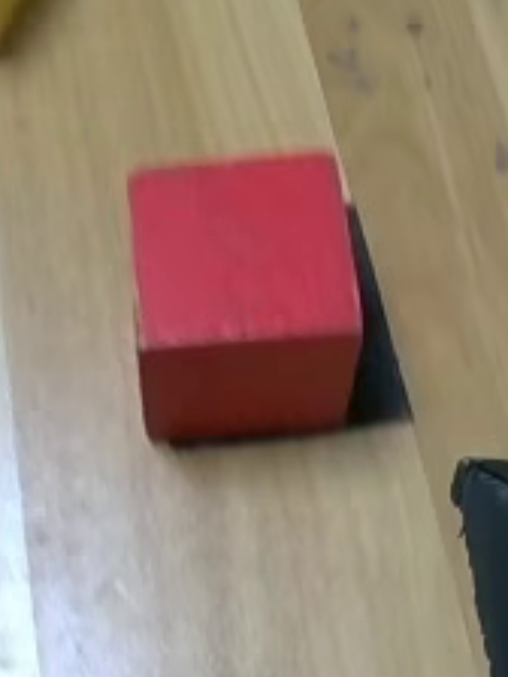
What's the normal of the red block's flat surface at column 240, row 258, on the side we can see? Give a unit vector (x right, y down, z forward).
x=0.06, y=-0.52, z=-0.85
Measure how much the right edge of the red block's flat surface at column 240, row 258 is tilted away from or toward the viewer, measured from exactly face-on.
3 deg away from the viewer.
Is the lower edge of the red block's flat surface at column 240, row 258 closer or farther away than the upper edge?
Closer.
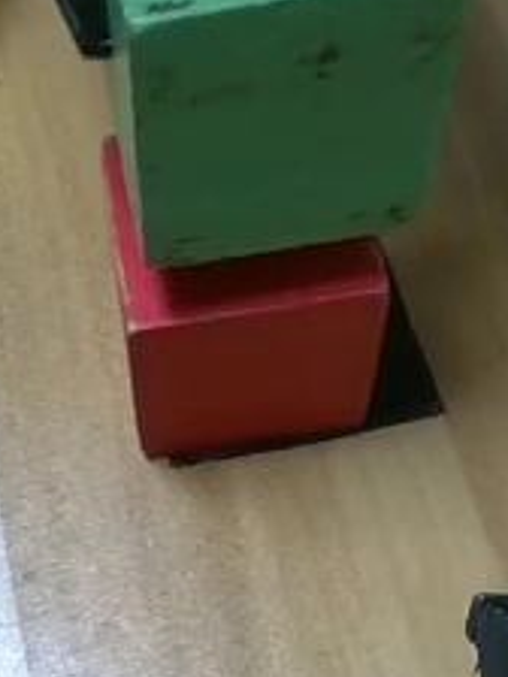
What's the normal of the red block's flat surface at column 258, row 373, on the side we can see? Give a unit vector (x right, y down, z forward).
x=0.18, y=0.80, z=-0.58
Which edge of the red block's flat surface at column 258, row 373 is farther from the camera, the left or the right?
The right edge.
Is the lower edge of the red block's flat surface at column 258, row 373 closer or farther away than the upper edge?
Farther away.
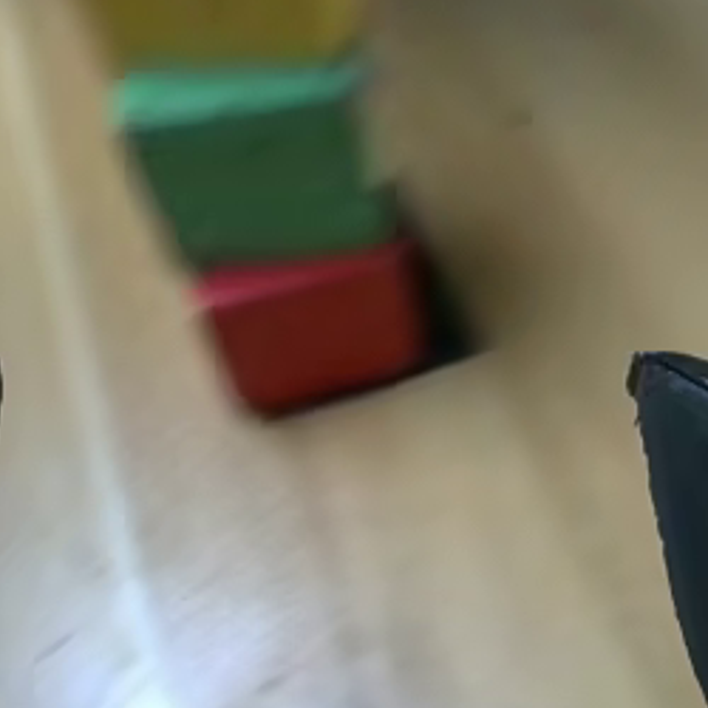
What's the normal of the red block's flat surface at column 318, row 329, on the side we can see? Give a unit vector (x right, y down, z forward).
x=0.24, y=0.76, z=-0.60
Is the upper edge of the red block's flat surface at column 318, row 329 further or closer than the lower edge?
Closer.
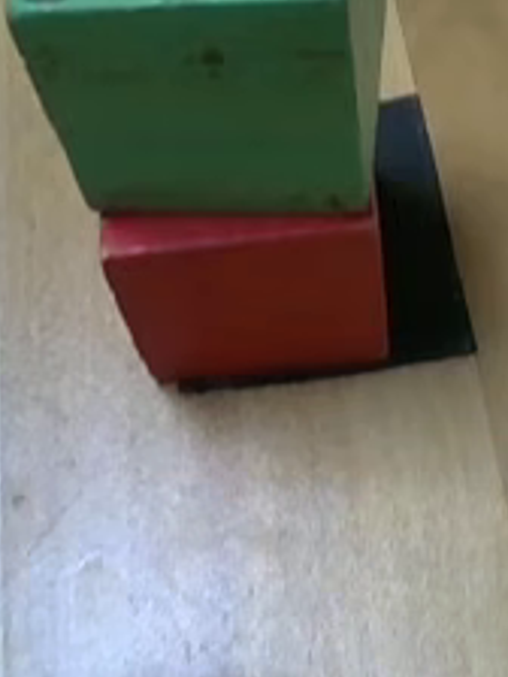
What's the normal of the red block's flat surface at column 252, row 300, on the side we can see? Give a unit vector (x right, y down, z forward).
x=0.02, y=0.84, z=-0.54
